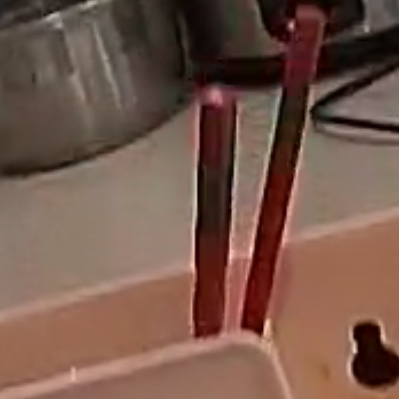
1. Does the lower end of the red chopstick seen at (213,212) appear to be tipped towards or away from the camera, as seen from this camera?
Away from the camera.
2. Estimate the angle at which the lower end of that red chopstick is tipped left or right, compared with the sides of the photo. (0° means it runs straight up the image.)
Left by 2°.
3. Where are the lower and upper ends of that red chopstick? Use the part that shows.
(208,338) and (218,85)
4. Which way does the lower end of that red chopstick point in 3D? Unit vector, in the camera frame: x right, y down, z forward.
(-0.02, 0.77, 0.64)
